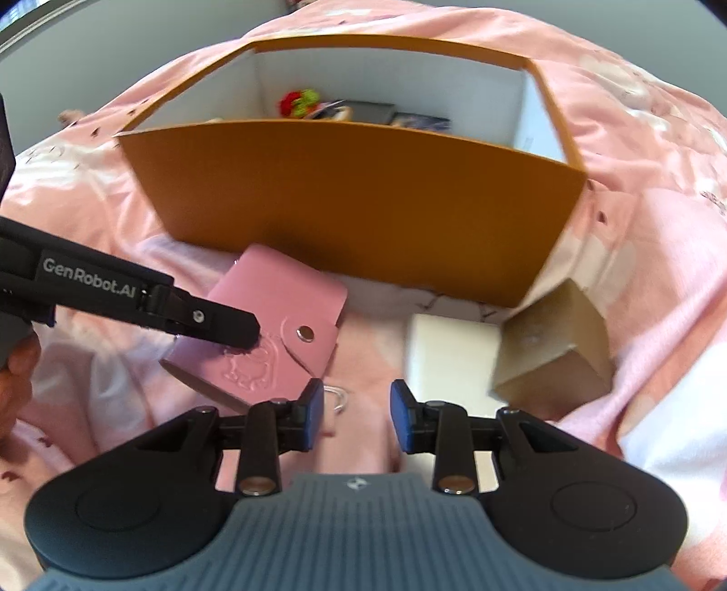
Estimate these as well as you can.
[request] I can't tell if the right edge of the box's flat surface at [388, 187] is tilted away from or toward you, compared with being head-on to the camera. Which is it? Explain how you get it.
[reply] Normal (right, down, forward): x=-0.26, y=0.81, z=-0.53
Result: Toward
